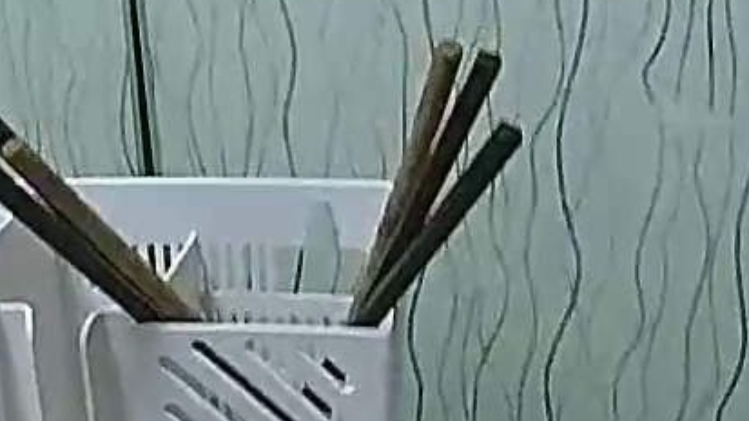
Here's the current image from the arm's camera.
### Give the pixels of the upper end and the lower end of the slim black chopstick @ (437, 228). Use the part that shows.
(517, 126) and (357, 329)

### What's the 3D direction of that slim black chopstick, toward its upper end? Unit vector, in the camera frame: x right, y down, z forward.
(0.43, -0.60, -0.67)

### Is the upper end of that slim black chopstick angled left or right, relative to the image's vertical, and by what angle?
38 degrees right

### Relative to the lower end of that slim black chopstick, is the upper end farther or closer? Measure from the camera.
Closer

